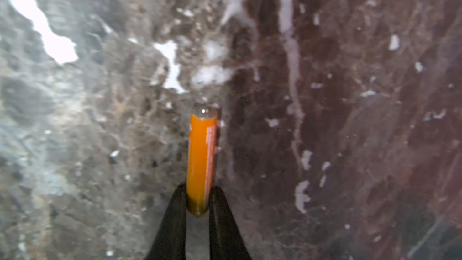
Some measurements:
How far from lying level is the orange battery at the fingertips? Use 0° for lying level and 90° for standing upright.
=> 7 degrees
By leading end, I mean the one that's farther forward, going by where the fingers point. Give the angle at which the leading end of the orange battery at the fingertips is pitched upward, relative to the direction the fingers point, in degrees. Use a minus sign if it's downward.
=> 75
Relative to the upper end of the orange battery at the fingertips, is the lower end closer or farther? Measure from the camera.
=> farther
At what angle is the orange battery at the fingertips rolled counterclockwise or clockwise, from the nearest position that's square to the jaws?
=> 5 degrees CW
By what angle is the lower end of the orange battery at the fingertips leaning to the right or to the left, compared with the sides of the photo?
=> 5 degrees left
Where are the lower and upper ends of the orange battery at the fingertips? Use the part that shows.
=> 196,216 and 205,105
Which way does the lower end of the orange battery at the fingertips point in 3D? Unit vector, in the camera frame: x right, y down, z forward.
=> [-0.12, 0.91, 0.39]
